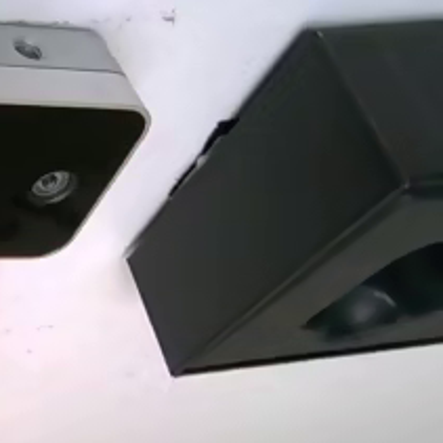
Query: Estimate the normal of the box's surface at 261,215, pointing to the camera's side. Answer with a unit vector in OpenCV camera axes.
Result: (-0.82, 0.10, -0.57)
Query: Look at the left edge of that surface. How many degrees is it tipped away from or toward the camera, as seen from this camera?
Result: away by 53 degrees
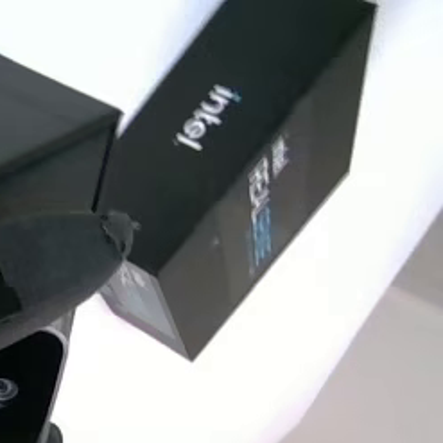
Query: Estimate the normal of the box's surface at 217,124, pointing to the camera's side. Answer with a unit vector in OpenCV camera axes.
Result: (0.10, -0.42, -0.90)
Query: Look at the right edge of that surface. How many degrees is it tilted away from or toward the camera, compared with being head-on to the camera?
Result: away by 5 degrees
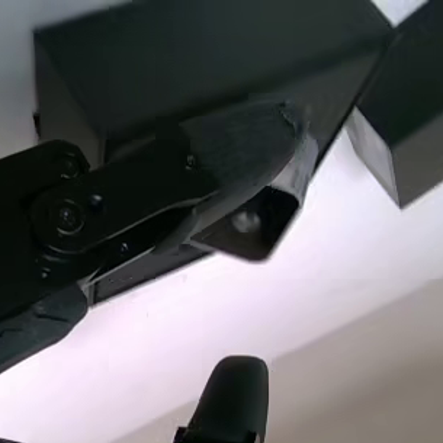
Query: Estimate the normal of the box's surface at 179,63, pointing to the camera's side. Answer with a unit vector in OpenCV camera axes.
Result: (0.23, -0.57, -0.79)
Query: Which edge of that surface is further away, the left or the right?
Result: right
